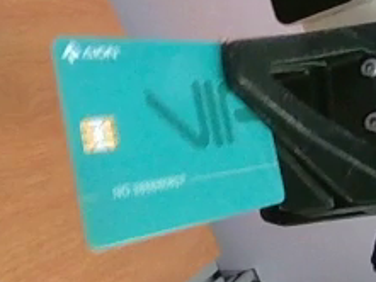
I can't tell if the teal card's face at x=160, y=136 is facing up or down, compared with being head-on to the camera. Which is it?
up
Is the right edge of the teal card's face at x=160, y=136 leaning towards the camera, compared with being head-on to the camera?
no
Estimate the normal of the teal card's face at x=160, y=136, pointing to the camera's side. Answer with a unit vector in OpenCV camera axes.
x=0.71, y=-0.19, z=-0.67
